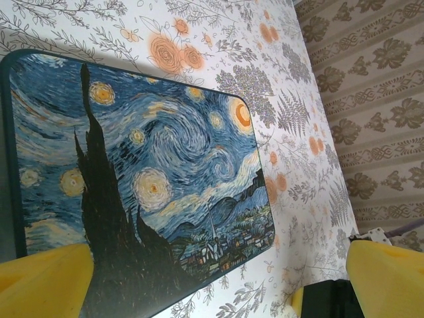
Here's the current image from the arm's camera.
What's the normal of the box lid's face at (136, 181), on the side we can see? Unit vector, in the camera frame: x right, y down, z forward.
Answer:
[0.71, -0.22, -0.66]
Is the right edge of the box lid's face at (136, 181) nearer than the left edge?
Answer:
no
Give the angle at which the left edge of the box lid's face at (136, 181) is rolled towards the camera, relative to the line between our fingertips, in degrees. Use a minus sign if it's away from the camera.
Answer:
47
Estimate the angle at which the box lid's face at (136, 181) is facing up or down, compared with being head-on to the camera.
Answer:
10 deg up
